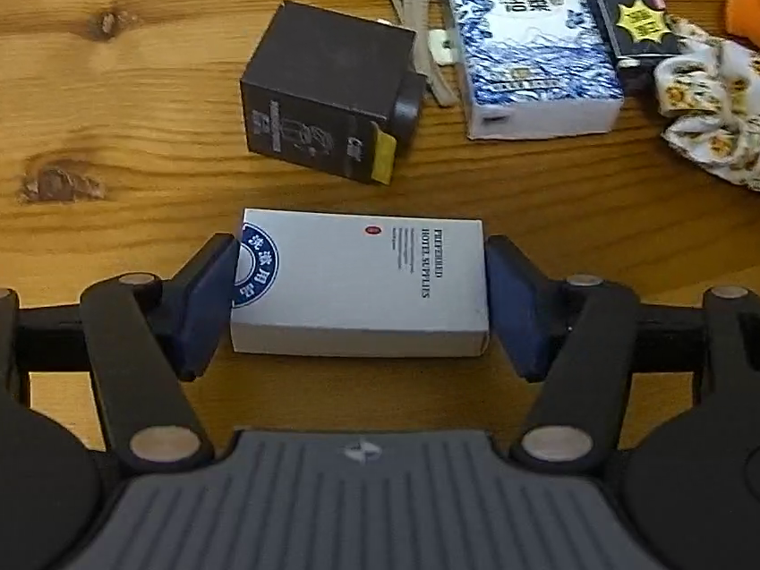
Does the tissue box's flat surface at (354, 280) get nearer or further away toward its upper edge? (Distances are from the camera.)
further away
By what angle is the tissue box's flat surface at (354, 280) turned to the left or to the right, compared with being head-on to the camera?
right by 1°
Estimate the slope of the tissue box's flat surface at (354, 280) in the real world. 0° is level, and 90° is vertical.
3°
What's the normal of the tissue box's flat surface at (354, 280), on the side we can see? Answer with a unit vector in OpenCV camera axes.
(0.05, -0.36, -0.93)
